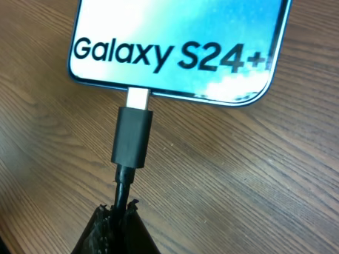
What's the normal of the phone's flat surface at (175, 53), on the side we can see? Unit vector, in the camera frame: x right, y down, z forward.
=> x=-0.12, y=-0.04, z=-0.99
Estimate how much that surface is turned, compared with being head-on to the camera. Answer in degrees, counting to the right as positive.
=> -6
